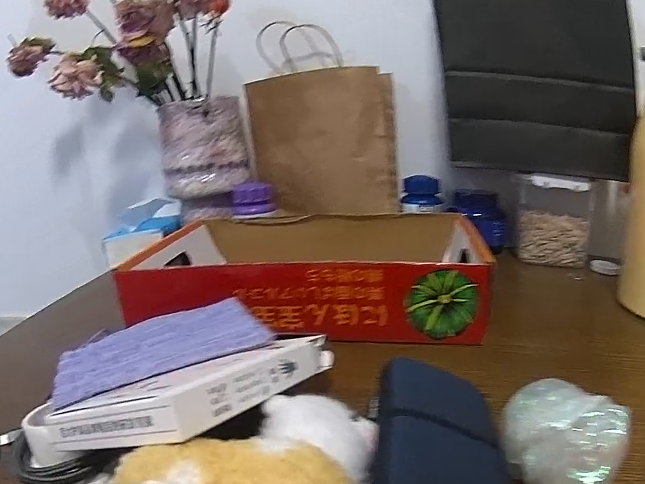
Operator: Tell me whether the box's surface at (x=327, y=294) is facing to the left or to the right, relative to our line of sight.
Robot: Left
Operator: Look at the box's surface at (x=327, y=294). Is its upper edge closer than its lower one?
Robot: Yes
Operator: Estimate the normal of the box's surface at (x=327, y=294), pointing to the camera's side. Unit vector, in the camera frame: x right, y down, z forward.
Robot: x=-0.14, y=0.27, z=-0.95
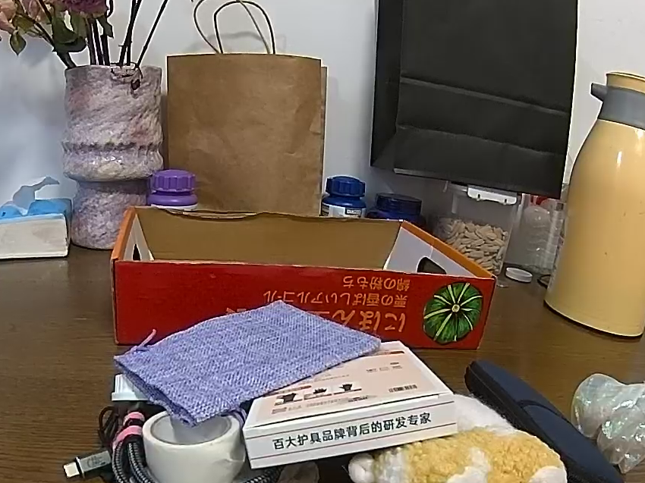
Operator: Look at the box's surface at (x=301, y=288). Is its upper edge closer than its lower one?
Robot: Yes
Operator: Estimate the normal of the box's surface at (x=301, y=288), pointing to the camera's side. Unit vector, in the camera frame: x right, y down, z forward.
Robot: x=0.24, y=0.30, z=-0.92
